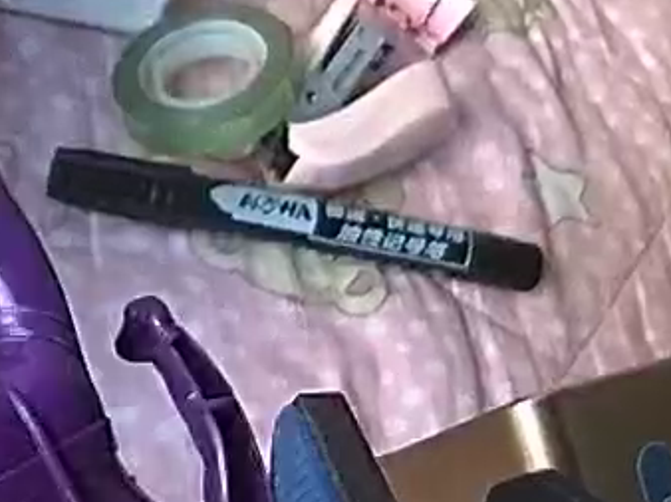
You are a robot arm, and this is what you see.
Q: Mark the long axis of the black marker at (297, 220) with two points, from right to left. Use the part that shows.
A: (544, 268) and (49, 170)
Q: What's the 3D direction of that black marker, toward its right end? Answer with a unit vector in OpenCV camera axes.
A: [0.92, 0.18, 0.36]
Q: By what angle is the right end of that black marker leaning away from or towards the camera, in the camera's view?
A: Away from the camera by 20 degrees
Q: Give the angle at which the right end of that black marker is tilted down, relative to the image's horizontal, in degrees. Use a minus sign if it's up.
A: 11
